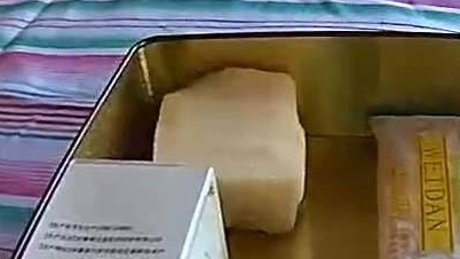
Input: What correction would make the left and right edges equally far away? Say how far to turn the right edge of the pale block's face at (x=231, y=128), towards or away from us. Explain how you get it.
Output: Normal (right, down, forward): x=-0.12, y=-0.76, z=-0.63
Result: turn it 11 deg away from us
